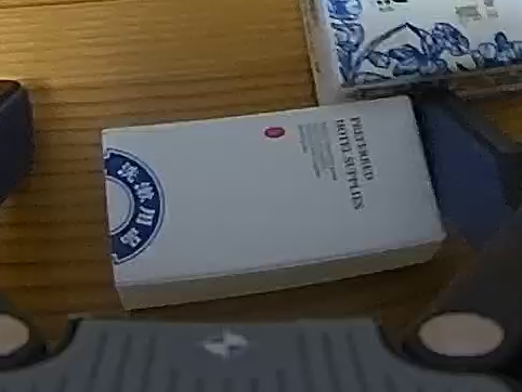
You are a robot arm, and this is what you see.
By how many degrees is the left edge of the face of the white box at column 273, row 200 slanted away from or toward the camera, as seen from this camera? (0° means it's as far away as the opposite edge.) 5 degrees toward.
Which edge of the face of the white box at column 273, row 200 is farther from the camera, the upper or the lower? Upper.
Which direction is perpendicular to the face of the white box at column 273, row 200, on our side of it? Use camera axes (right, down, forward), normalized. [0.06, -0.23, -0.97]
